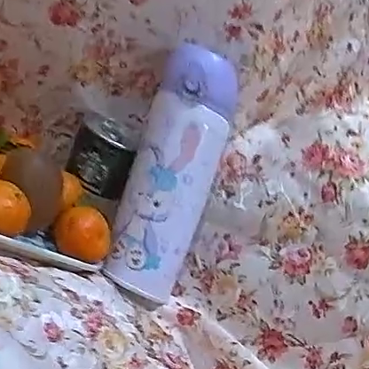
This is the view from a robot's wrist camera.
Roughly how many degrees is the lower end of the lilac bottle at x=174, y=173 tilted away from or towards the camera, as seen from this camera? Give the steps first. Ends: lower x=132, y=295; upper x=207, y=49
Axis, upper to lower (right, down, forward): (-0.36, 0.93, -0.03)
Result: 2 degrees towards the camera
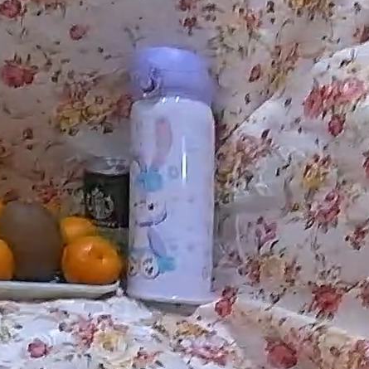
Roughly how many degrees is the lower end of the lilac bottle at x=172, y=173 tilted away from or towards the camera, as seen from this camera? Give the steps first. Ends: lower x=170, y=305; upper x=167, y=44
Axis, upper to lower (right, down, forward): (-0.03, 0.99, -0.12)
Result: 8 degrees towards the camera
